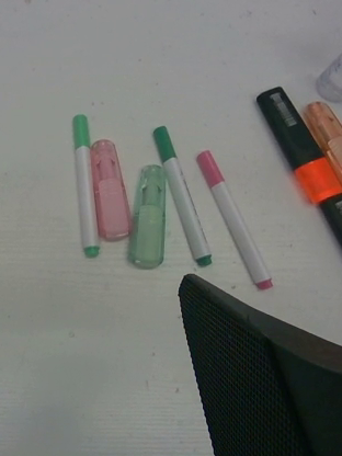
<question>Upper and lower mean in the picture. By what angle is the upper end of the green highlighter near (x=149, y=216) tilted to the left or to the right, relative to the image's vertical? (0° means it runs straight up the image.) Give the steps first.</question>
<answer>Ends: upper (x=153, y=164); lower (x=144, y=268)
Result: 5 degrees right.</answer>
